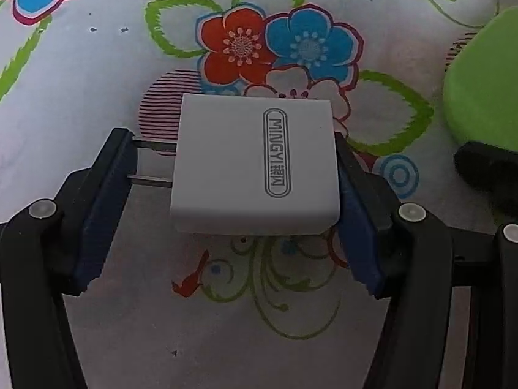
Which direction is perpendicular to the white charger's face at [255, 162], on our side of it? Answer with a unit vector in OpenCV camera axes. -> (0.10, -0.25, -0.96)
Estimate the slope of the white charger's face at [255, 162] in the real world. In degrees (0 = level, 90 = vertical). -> 9°.
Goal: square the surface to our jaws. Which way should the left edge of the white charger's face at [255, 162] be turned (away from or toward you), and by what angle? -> 0°.
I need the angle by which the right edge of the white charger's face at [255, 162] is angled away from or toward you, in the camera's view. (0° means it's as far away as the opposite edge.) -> Away by 6°.
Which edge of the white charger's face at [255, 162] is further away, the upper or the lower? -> Upper.
